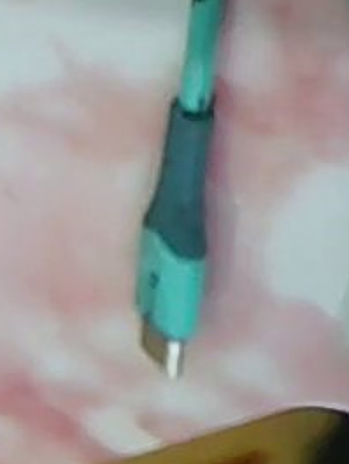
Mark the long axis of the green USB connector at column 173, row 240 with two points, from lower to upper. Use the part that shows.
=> column 164, row 376 and column 188, row 103
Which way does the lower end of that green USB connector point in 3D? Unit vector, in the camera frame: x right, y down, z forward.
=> [-0.11, 0.83, 0.54]
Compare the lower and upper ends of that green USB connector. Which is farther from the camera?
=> the lower end
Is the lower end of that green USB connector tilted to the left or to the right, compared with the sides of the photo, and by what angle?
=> to the left by 5°
